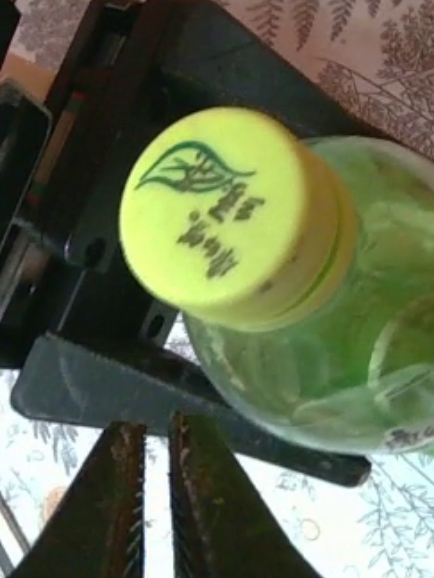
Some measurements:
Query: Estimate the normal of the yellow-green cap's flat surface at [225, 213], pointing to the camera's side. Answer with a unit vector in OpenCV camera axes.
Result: (-0.37, -0.17, -0.92)
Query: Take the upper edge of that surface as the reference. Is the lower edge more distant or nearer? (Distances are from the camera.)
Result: Nearer.
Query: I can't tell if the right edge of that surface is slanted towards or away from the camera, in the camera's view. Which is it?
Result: Towards the camera.
